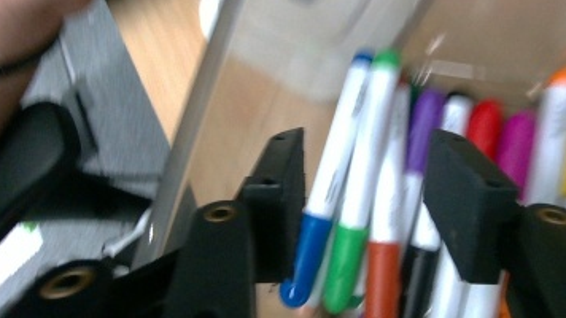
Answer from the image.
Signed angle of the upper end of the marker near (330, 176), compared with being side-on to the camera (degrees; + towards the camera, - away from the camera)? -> 1
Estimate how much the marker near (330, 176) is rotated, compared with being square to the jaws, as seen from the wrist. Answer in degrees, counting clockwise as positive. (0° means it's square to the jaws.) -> 17
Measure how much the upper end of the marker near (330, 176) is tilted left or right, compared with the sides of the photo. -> Right by 16 degrees.
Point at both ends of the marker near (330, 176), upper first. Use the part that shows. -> (365, 52) and (293, 308)
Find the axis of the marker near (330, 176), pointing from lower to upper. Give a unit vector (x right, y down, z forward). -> (0.28, -0.96, 0.00)
